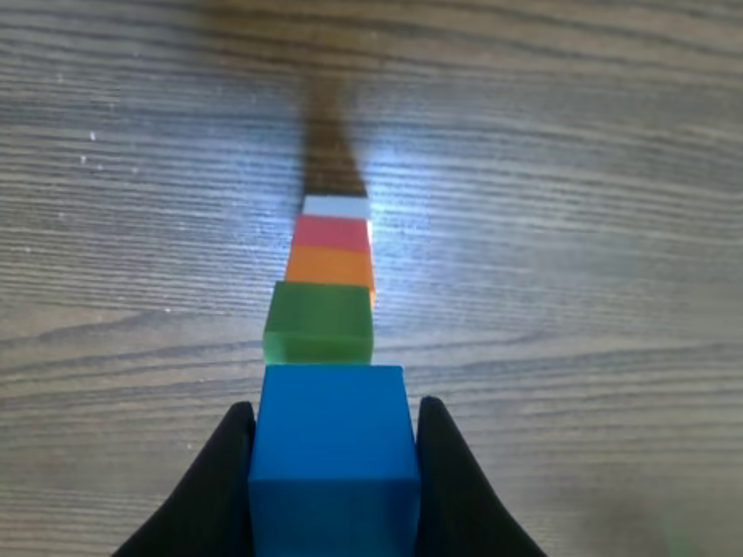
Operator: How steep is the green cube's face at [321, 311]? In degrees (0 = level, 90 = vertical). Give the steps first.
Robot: Normal (right, down, forward): [0.10, -0.80, -0.59]
Up: [0.06, 0.45, -0.89]
Result: 80 deg
